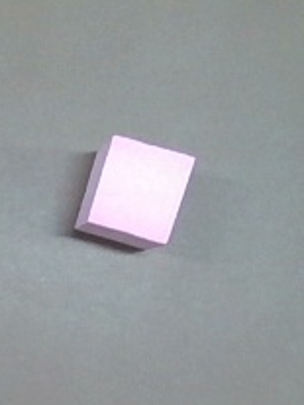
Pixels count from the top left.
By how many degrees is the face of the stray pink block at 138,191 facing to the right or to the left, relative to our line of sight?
right by 13°
